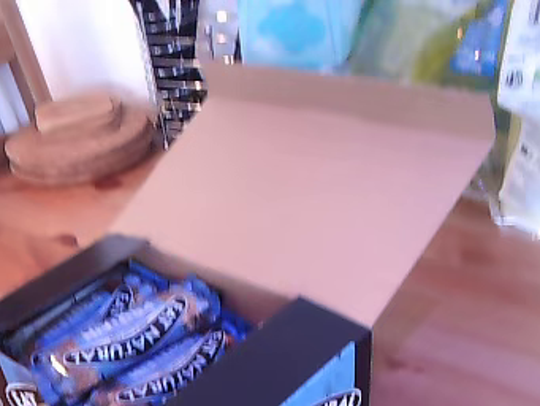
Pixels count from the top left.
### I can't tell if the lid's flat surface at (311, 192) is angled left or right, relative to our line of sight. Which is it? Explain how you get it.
Normal (right, down, forward): (-0.34, -0.64, -0.69)
Result: Left

